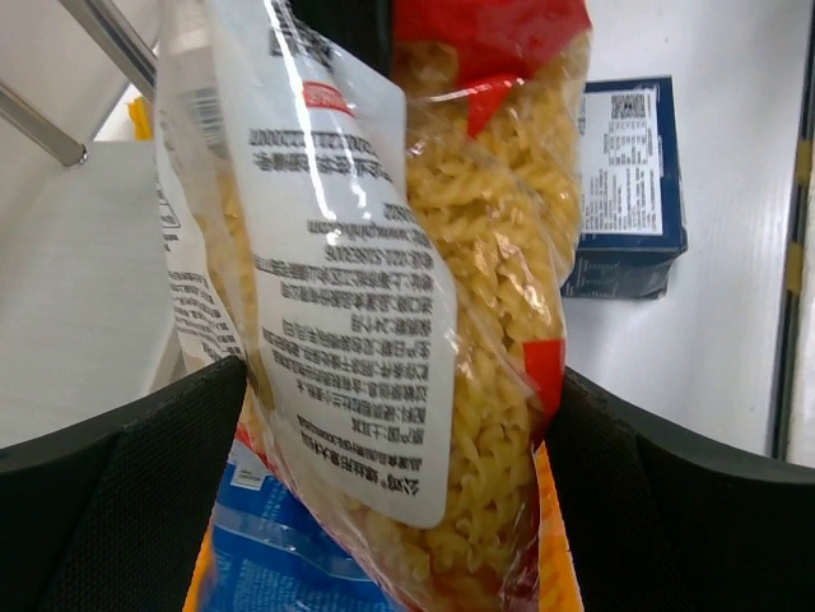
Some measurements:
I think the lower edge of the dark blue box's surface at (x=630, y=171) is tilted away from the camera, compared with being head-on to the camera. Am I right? nope
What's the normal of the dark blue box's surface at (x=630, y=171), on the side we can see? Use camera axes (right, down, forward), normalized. [-0.21, -0.39, -0.90]
